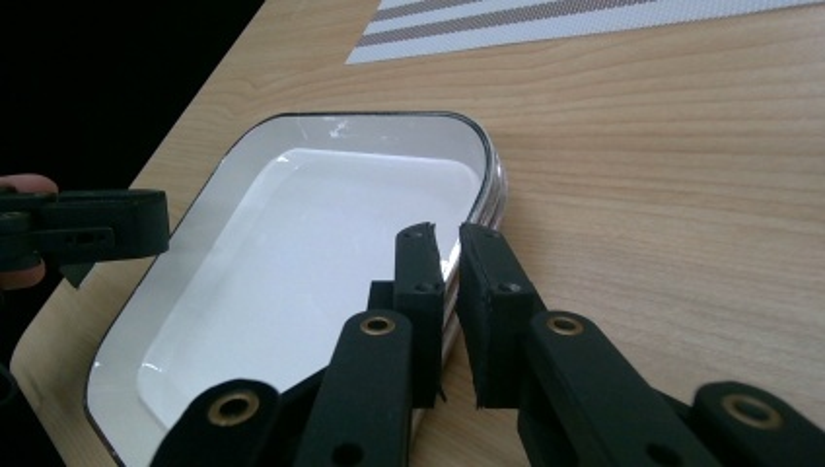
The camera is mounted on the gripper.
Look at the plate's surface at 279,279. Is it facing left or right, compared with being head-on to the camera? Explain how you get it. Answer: Normal (right, down, forward): [-0.44, -0.46, -0.77]
Result: Left
